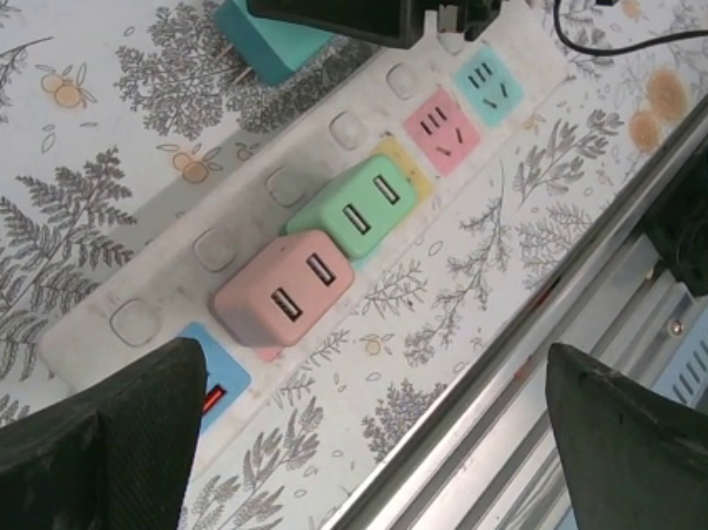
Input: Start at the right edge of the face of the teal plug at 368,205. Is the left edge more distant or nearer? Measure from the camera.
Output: nearer
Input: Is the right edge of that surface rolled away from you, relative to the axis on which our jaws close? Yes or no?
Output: yes
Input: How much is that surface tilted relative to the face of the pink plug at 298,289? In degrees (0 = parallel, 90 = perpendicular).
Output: 3°
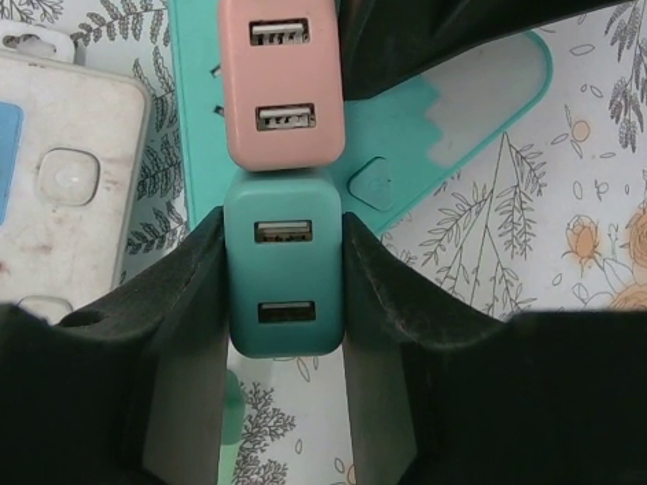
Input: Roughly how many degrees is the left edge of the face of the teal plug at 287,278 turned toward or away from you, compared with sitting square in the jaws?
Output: 3° toward
